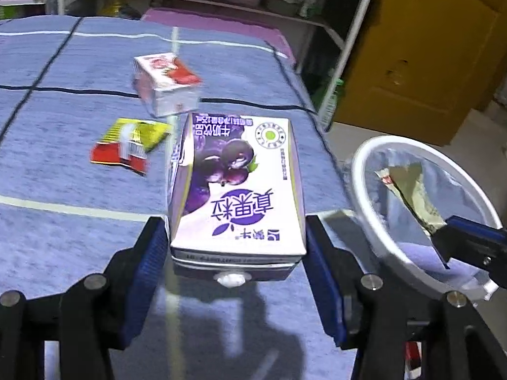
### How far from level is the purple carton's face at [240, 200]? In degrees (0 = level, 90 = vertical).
10°

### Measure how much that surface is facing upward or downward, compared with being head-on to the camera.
up by 31°

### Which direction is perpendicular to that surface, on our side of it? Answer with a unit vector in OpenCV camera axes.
(0.12, -0.55, -0.83)

